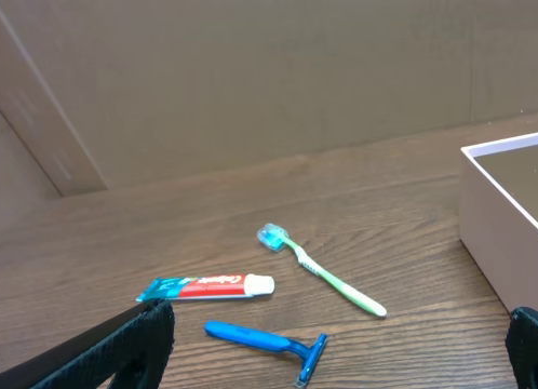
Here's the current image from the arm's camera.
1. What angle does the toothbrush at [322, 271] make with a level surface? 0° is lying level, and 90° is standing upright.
0°
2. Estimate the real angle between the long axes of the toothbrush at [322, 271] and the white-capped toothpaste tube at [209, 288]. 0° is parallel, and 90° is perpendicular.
41°
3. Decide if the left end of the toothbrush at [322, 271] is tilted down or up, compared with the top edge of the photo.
up
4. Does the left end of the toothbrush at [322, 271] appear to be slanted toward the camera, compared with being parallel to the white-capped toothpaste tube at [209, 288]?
no
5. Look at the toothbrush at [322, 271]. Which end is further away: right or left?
left
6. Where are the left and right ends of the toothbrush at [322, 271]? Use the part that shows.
[262, 226] and [383, 318]
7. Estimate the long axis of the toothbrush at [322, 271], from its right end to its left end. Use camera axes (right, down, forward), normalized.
[-0.48, -0.30, 0.83]
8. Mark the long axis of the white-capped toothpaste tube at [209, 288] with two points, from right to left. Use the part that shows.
[273, 285] and [137, 291]
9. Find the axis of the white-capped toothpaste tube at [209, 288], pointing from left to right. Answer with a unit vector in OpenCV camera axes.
[0.89, -0.11, -0.44]
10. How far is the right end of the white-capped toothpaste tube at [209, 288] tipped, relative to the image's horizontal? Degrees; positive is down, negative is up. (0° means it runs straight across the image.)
-3
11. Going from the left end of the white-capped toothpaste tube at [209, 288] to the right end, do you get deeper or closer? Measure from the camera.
closer
